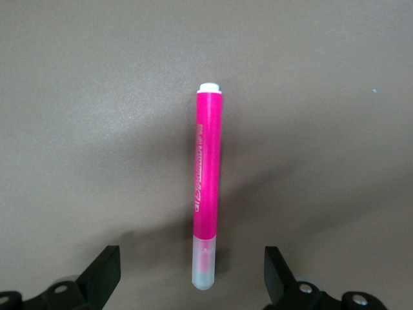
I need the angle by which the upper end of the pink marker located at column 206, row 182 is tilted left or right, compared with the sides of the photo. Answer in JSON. {"direction": "right", "degrees": 2}
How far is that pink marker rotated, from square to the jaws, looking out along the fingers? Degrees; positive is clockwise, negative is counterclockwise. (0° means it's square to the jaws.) 3
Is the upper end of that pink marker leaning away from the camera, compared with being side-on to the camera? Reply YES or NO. NO
